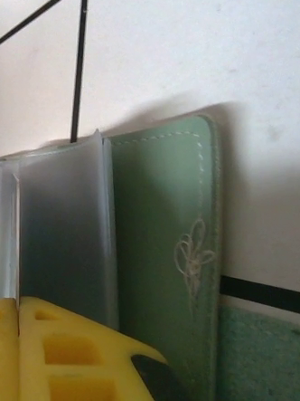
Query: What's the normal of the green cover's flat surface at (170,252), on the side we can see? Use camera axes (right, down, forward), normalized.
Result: x=-0.61, y=-0.07, z=-0.79
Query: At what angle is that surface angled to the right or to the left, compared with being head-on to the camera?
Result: To the left by 35 degrees
